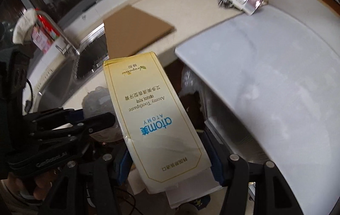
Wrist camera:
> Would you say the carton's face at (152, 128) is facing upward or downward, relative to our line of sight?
Upward.
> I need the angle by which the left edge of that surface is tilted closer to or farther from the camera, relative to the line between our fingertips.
Closer to the camera by 6°.
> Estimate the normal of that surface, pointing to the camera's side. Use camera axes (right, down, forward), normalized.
x=0.10, y=-0.30, z=-0.95
